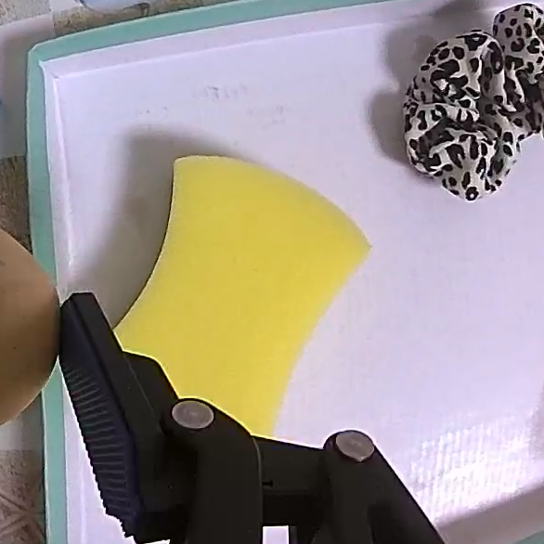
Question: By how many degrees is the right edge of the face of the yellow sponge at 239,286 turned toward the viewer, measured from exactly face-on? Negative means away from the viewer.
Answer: -5

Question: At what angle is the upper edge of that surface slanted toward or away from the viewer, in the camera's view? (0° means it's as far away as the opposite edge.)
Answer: toward the viewer by 2°

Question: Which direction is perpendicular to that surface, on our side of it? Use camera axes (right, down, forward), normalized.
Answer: (0.15, 0.01, -0.99)

